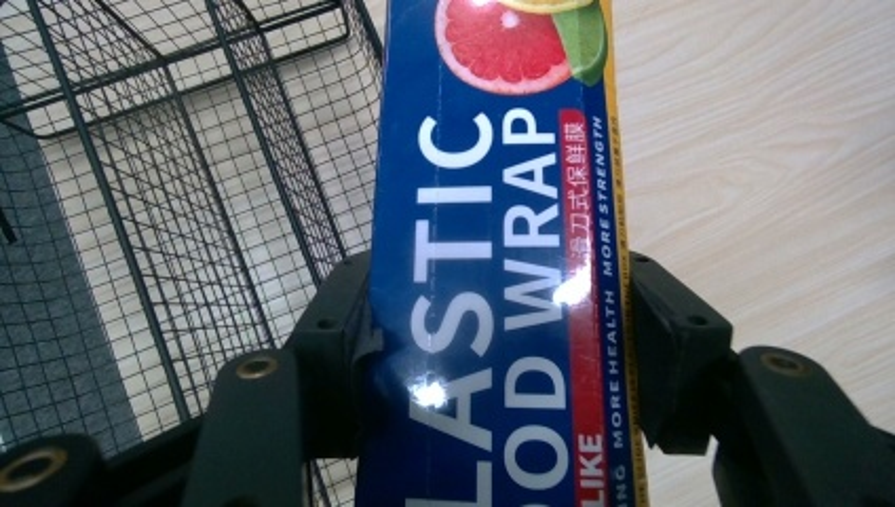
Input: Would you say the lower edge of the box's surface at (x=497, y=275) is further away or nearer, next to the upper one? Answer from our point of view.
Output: nearer
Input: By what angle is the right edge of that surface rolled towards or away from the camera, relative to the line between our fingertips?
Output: 5° towards
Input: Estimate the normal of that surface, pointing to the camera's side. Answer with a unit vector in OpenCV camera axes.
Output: [-0.08, -0.24, -0.97]
